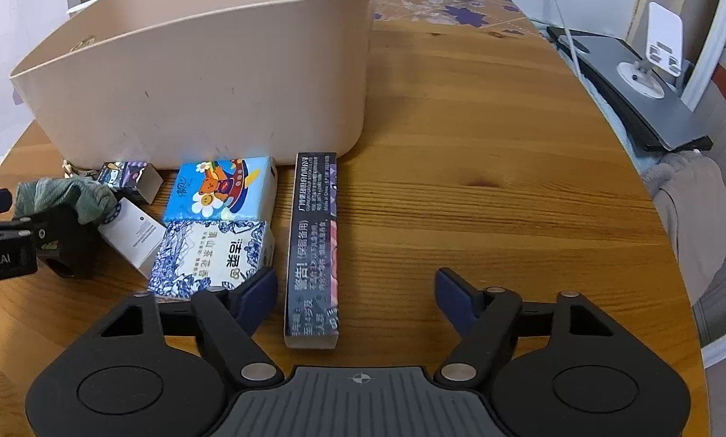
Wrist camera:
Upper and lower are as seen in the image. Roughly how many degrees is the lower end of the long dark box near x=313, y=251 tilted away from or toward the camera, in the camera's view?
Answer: 33 degrees toward
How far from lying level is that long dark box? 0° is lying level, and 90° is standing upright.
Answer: 0 degrees
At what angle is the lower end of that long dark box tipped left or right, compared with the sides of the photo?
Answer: 1 degree right
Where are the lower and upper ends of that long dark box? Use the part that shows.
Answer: x=316, y=349 and x=314, y=152
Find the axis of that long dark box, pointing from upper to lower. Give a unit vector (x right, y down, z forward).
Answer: (0.09, 0.81, -0.57)
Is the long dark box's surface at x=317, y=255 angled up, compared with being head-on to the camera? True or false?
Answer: true
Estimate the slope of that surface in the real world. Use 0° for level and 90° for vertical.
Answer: 1 degree
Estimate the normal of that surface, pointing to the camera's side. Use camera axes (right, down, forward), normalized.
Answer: (-0.03, -0.57, -0.82)
